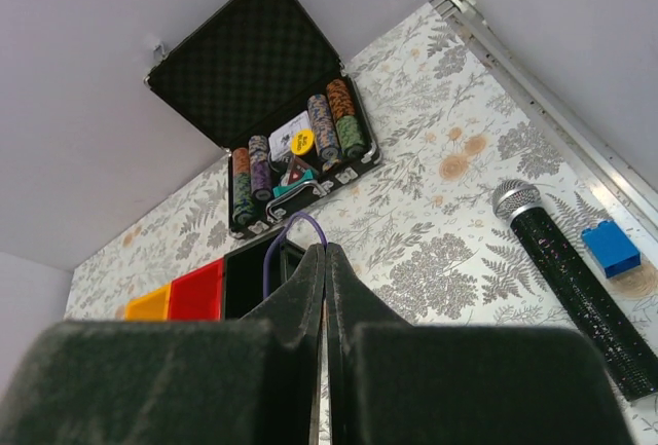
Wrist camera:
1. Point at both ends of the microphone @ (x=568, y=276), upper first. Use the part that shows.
(x=500, y=184) and (x=656, y=392)
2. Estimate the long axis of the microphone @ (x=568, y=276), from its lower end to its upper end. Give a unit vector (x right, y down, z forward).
[-0.26, -0.76, 0.60]
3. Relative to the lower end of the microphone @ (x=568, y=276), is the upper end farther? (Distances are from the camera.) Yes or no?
Yes
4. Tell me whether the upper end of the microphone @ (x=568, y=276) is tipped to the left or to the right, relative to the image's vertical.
To the left
